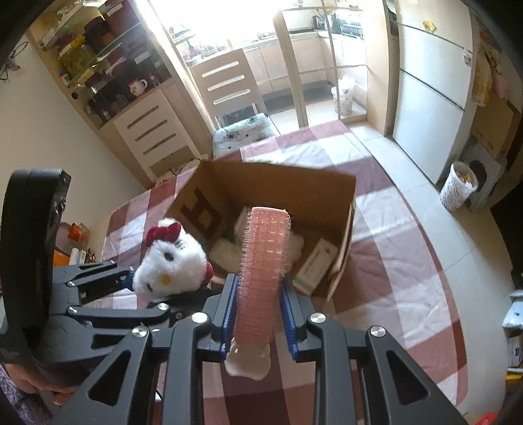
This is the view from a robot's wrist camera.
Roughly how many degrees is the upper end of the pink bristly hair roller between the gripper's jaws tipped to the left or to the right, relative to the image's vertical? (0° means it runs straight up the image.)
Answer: right by 8°
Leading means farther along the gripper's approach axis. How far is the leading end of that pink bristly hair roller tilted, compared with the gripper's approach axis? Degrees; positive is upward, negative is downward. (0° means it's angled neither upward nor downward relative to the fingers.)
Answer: 68
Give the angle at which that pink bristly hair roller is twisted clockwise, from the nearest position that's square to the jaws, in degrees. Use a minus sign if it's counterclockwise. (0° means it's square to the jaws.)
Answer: 8
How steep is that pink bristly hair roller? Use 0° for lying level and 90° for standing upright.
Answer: 19°
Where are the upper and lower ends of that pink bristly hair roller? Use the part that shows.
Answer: (269, 207) and (246, 379)
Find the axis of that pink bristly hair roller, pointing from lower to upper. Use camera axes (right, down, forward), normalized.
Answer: [0.12, -0.97, 0.19]
